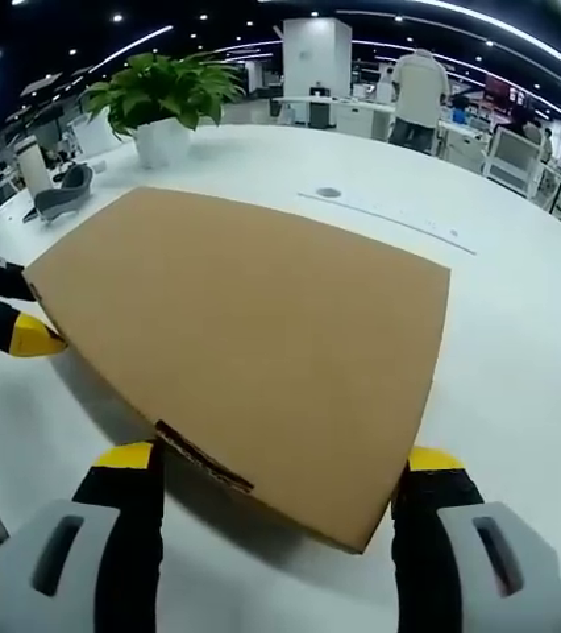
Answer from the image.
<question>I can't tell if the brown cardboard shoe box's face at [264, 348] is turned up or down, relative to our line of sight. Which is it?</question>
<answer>Up</answer>
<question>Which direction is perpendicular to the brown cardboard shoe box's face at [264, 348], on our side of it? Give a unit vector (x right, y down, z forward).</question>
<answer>(-0.02, -0.64, -0.77)</answer>
